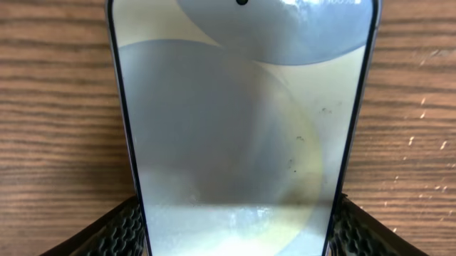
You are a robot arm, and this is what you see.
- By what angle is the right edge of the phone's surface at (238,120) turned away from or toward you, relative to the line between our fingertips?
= Toward by 1°
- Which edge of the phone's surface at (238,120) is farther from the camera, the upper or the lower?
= Lower
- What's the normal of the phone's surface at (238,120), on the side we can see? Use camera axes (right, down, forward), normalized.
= [-0.03, 0.36, -0.93]
